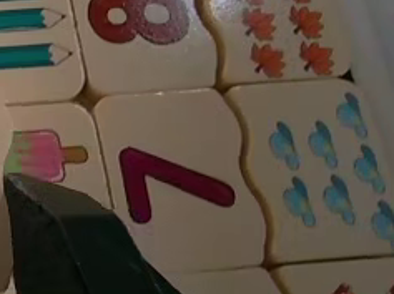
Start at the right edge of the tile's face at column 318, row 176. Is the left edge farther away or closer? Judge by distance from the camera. closer
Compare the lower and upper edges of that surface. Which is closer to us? lower
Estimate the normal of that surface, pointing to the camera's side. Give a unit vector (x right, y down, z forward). x=0.44, y=-0.28, z=-0.85
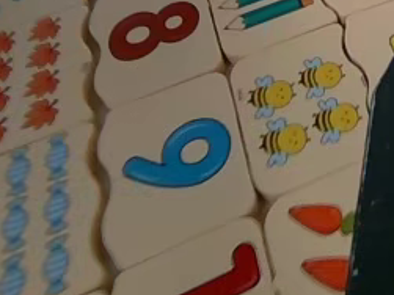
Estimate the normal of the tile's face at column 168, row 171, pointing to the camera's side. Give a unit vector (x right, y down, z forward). x=-0.32, y=-0.47, z=-0.82
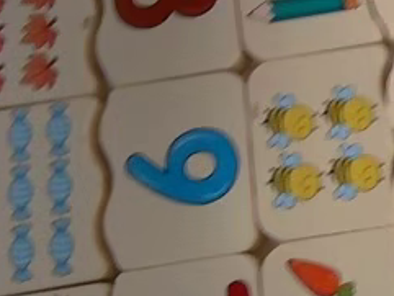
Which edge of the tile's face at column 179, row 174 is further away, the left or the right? left
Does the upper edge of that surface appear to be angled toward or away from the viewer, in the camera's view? away
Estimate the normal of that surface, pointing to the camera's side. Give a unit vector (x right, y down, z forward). x=-0.41, y=-0.22, z=-0.89
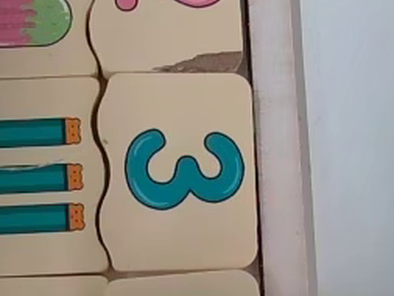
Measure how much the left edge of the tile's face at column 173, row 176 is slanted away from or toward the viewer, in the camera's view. toward by 6 degrees
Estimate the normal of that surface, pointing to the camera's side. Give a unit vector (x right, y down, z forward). x=0.14, y=-0.30, z=-0.94
